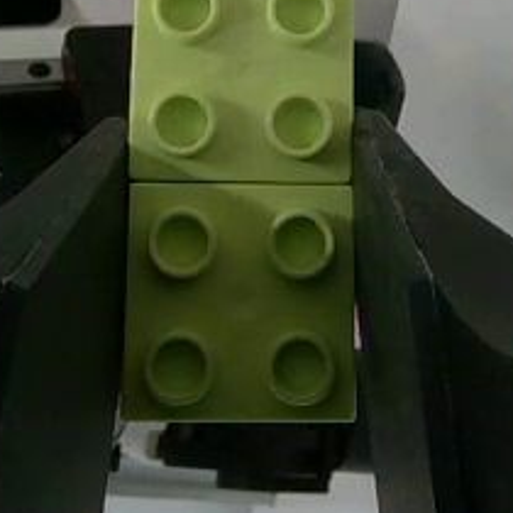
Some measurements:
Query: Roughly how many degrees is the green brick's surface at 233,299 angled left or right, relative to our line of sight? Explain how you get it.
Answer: Normal (right, down, forward): x=0.04, y=0.04, z=-1.00
Result: 1° right
